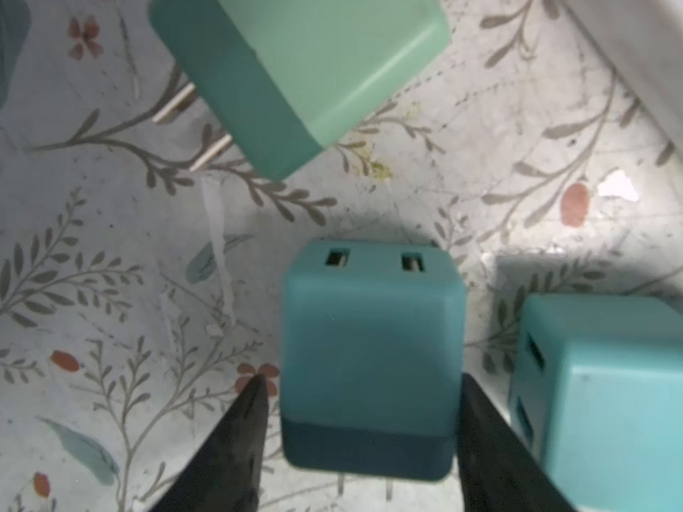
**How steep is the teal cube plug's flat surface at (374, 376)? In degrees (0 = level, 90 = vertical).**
3°

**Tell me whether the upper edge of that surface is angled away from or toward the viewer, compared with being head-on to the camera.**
toward the viewer

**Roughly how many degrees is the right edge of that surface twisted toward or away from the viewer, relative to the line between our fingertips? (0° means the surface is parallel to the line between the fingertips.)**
toward the viewer by 4°

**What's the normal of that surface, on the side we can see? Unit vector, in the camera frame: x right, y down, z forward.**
x=-0.11, y=0.32, z=-0.94

